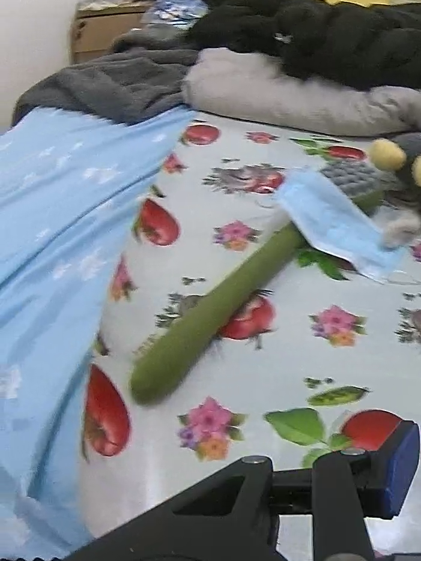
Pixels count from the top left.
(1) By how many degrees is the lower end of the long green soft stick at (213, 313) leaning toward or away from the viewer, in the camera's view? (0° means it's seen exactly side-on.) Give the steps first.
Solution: Ends: lower (135, 400); upper (300, 231)
Axis, upper to lower (right, down, forward): (-0.63, 0.52, -0.58)
Result: 36 degrees toward.
